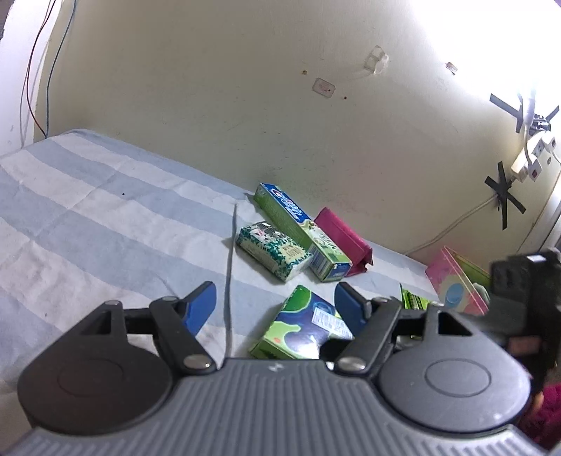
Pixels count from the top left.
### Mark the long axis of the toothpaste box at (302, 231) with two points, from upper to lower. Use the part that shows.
(258, 184) and (345, 278)

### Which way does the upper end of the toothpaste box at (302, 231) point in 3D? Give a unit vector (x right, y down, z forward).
[-0.50, -0.59, 0.64]

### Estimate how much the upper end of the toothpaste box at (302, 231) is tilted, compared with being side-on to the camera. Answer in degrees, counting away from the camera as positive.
39

